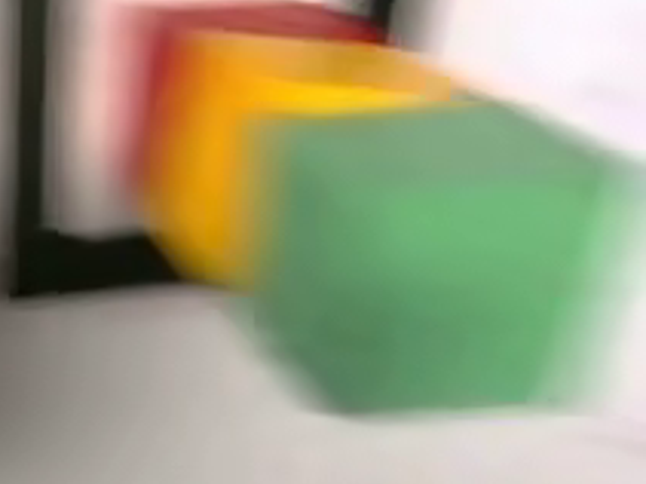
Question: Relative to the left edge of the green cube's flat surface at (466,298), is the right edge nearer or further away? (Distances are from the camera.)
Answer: Further away.

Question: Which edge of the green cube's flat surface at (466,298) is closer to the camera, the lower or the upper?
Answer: Upper.

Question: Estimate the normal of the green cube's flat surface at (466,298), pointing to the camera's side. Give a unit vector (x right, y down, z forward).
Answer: [0.41, 0.20, -0.89]

